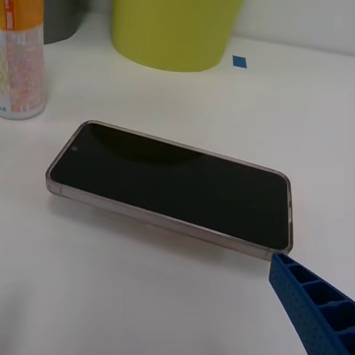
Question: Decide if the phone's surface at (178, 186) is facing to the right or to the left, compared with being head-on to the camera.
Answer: to the right

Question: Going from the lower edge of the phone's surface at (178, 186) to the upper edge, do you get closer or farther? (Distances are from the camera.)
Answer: farther

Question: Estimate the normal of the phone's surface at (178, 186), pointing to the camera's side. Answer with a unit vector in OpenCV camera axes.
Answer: [0.20, -0.73, -0.65]

